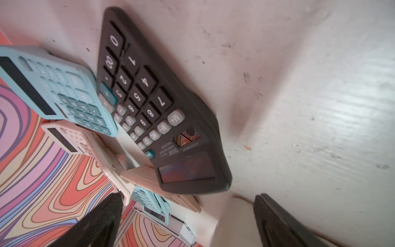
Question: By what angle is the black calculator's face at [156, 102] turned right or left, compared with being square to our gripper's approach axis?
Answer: left by 30 degrees

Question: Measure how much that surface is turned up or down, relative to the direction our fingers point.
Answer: down by 12 degrees

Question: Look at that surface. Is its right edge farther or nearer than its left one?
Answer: nearer

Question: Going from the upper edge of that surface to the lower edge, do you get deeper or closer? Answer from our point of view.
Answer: deeper

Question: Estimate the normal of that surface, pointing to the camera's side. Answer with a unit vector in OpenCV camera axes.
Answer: [-0.47, 0.53, -0.70]

